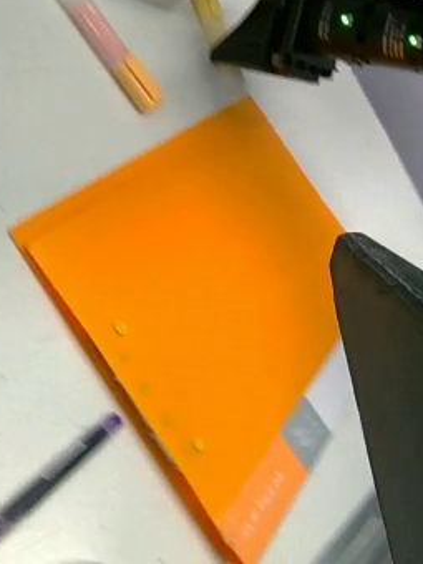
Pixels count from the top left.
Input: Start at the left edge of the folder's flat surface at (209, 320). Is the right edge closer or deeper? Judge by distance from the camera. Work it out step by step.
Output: Normal (right, down, forward): x=0.66, y=-0.35, z=-0.66
Result: Deeper
